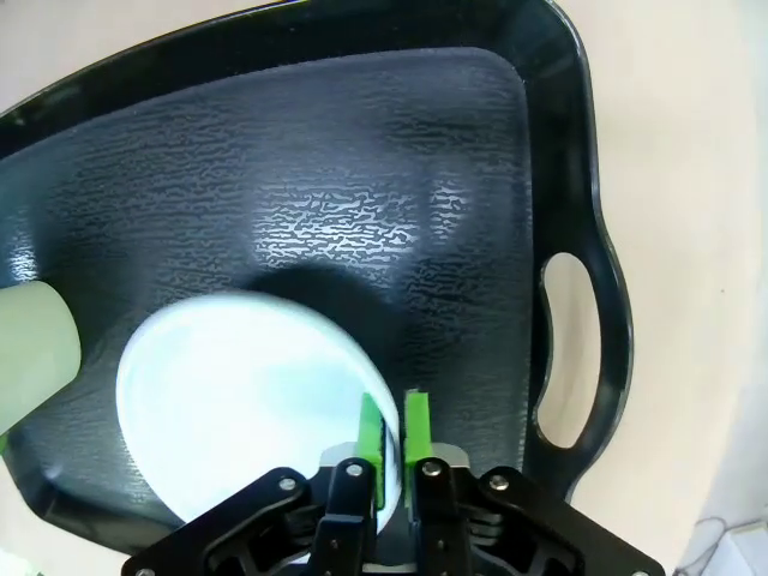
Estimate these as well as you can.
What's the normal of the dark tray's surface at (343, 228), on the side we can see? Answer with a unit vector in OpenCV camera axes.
[-0.13, 0.24, -0.96]
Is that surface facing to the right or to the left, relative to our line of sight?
left
